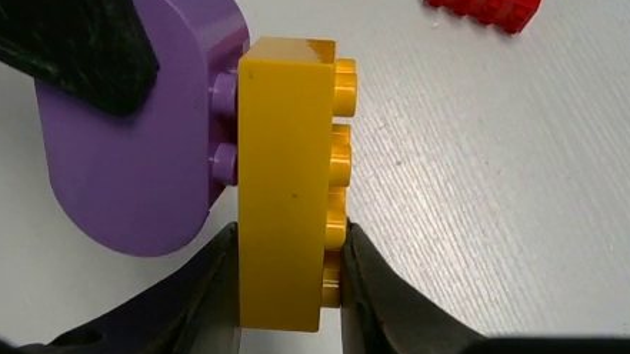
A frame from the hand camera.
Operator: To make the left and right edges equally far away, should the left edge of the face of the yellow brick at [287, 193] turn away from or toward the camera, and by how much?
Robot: turn it toward the camera by 6 deg
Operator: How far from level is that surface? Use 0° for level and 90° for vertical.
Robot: 31 deg
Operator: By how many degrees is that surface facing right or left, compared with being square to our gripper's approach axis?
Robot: left by 2 deg
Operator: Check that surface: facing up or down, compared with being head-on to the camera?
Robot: down
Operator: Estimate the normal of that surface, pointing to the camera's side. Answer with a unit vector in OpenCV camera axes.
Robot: [-0.05, 0.36, -0.93]
